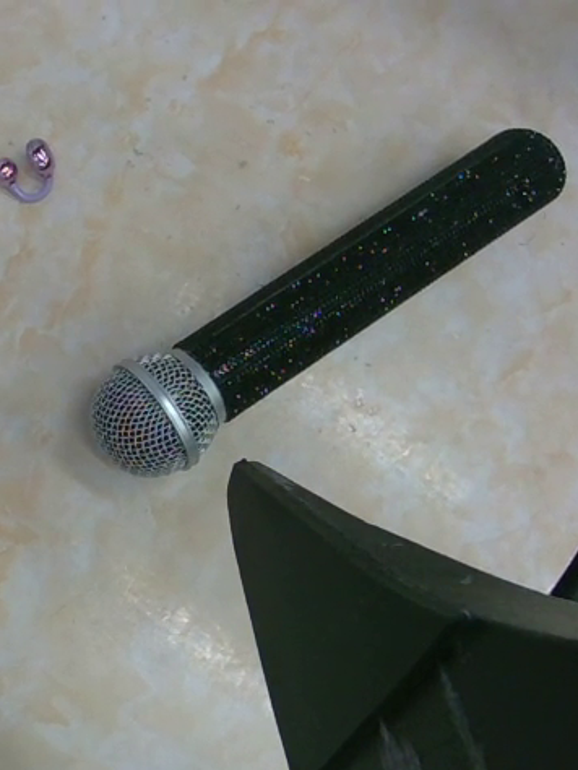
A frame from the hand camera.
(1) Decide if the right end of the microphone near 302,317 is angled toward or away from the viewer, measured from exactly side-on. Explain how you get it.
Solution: Ends: right 558,148; left 101,450
Axis, left to right (right, down, forward): (0.72, -0.52, 0.46)
Result: Away
